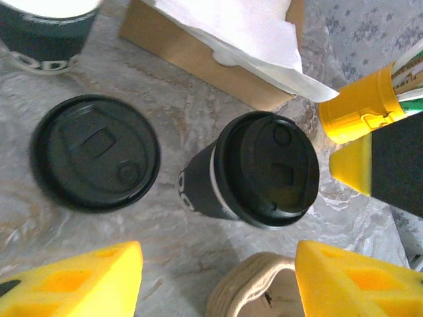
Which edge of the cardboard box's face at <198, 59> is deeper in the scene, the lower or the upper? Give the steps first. Normal (right, down, forward): [-0.22, 0.93, -0.29]
Result: The lower edge
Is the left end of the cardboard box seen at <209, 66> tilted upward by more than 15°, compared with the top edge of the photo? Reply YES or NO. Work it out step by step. Ends: left <125, 17>; right <284, 110>
Result: YES
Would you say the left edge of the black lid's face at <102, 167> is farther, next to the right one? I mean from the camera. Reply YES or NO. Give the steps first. Normal (right, down, forward): [0.56, -0.07, -0.82]
Result: NO
